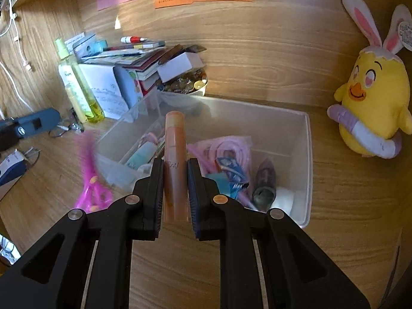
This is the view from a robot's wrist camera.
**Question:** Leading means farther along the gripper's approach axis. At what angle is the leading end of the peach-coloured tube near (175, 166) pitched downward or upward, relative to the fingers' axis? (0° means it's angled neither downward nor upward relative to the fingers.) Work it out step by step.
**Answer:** Ends: upper (174, 111); lower (176, 221)
Axis, lower to upper (right, down, forward): (-0.11, -0.90, 0.42)
Fingers: (-0.17, -0.43, 0.89)
Result: Up by 39°.

